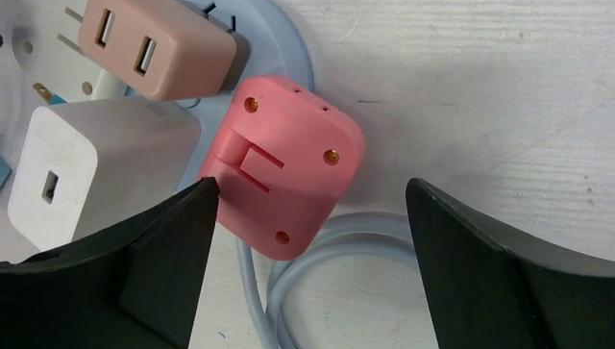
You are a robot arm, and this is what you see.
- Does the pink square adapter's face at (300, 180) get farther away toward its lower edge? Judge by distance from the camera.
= yes
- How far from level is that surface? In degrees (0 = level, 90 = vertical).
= 0 degrees
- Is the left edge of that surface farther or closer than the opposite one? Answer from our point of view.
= farther
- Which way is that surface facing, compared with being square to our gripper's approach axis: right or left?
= left
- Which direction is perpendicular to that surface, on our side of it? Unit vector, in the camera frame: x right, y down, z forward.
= (-0.34, 0.27, -0.90)
